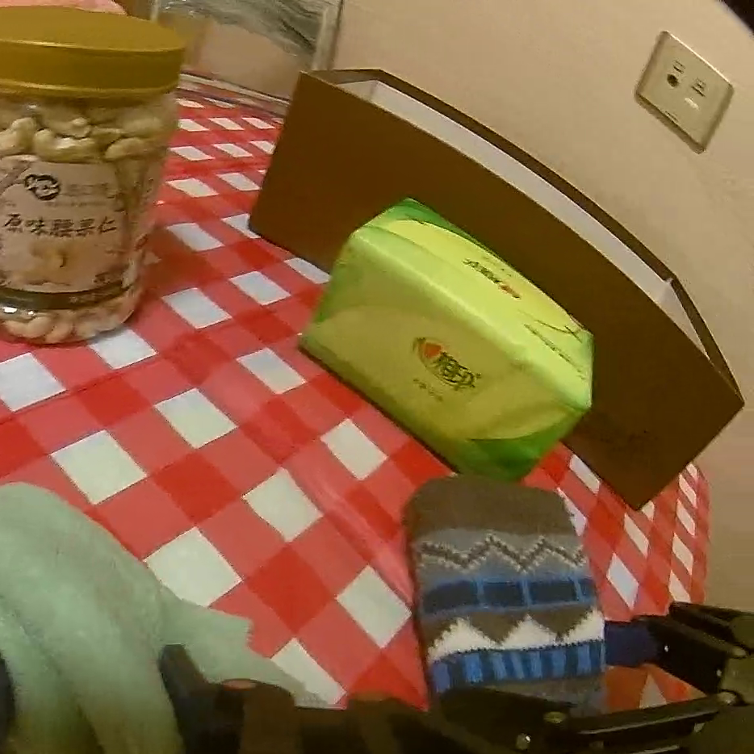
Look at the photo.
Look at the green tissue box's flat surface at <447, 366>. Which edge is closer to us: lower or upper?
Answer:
The upper edge.
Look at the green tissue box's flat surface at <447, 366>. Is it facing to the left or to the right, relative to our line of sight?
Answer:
To the left.
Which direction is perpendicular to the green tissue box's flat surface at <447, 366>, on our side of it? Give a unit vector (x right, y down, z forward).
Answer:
[-0.34, 0.42, -0.84]
